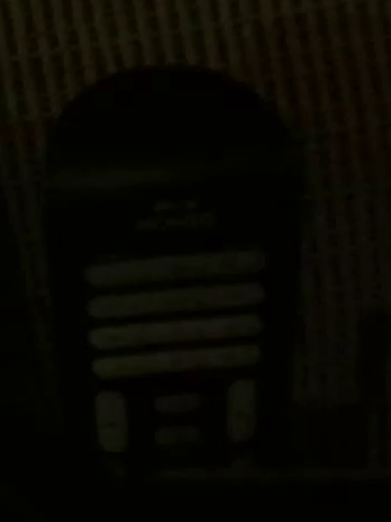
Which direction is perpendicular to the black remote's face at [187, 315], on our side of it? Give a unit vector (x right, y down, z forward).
(0.22, 0.50, -0.84)
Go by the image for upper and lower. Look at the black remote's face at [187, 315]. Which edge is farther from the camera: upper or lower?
lower
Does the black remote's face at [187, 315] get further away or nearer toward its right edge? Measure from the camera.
further away
